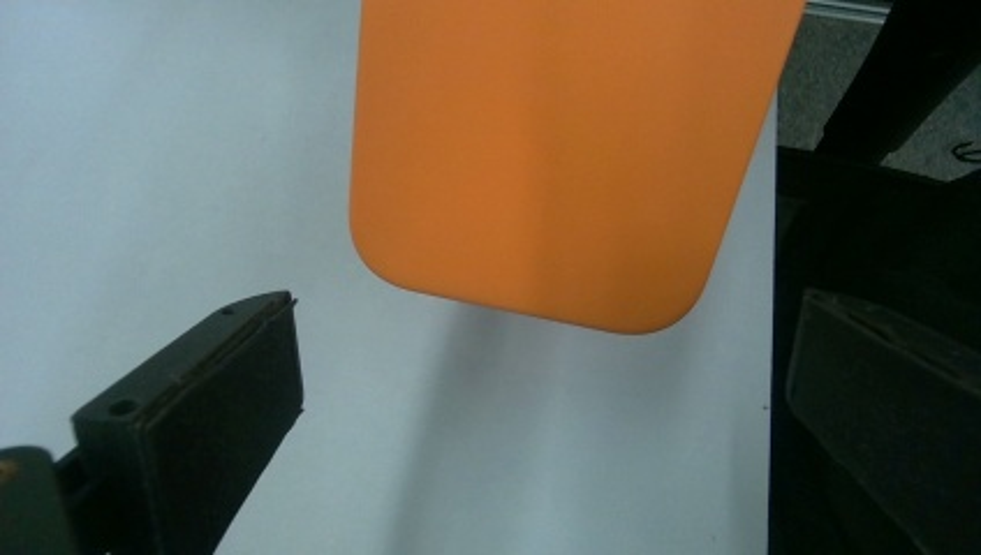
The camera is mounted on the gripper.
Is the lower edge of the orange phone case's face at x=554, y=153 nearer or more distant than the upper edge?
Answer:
more distant
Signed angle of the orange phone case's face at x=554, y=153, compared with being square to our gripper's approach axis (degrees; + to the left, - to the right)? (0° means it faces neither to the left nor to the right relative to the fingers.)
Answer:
7
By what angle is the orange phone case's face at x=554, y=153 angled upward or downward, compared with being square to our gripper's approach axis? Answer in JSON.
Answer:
{"direction": "down", "degrees": 5}
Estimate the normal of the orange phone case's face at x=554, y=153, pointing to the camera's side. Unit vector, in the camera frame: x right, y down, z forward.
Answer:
[-0.12, 0.38, -0.92]
